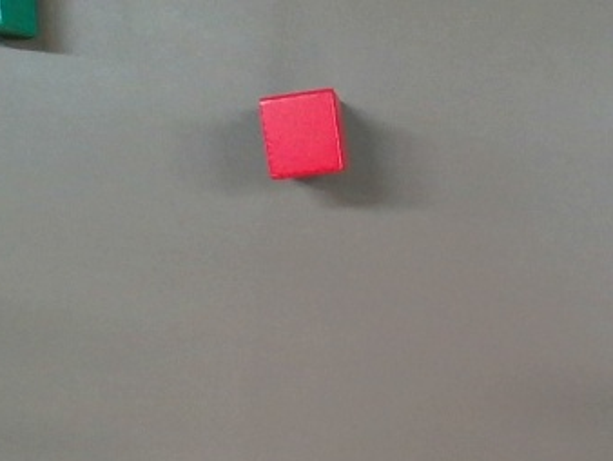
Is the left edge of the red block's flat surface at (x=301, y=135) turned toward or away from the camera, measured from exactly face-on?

Away.

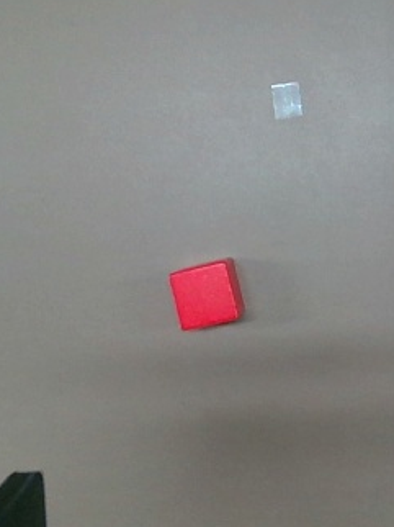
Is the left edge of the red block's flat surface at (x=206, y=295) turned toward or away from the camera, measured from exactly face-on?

Away.

